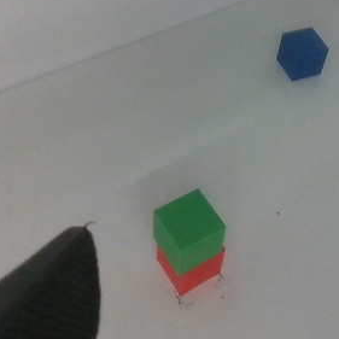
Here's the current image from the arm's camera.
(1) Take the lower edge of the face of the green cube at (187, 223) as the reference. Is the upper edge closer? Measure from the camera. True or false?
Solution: False.
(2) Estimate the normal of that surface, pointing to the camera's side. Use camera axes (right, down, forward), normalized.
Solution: [-0.02, -0.56, -0.83]
